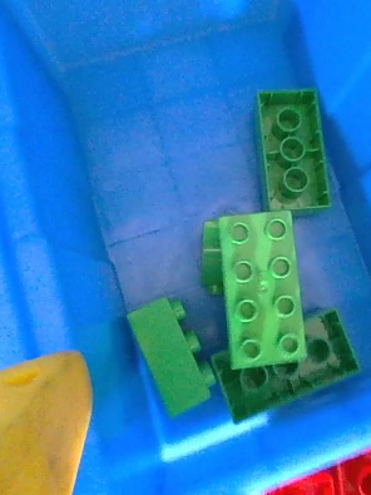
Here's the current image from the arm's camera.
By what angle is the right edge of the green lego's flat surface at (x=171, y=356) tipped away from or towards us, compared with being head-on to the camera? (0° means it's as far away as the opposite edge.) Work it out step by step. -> Normal (right, down, forward): x=-0.03, y=-0.08, z=-1.00
Result: Towards by 3 degrees
